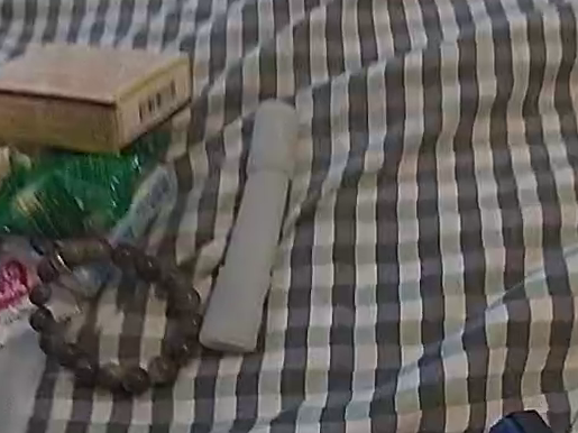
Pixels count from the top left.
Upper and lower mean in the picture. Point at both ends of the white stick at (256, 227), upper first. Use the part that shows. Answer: (285, 101) and (226, 354)
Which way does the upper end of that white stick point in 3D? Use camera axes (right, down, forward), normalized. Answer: x=0.18, y=-0.87, z=0.46
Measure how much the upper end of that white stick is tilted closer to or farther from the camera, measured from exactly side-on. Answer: 27 deg farther from the camera
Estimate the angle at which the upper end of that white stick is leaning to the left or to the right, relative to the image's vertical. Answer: 13 deg to the right
